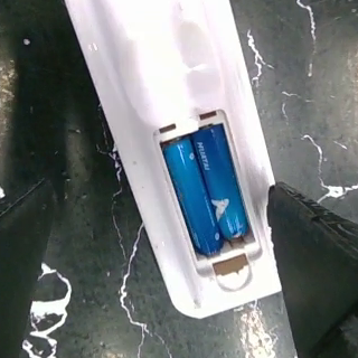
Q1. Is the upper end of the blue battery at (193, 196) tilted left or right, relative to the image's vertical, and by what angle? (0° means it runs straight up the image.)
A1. 18 deg left

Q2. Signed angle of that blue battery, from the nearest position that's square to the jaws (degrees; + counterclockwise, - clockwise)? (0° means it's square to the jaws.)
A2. 21

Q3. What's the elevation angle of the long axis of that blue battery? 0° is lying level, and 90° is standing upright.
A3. 0 deg

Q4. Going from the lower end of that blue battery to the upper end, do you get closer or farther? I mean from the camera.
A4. closer

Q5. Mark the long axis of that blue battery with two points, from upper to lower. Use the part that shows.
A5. (174, 140) and (211, 254)

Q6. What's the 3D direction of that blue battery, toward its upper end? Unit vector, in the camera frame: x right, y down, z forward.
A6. (-0.29, -0.88, -0.38)

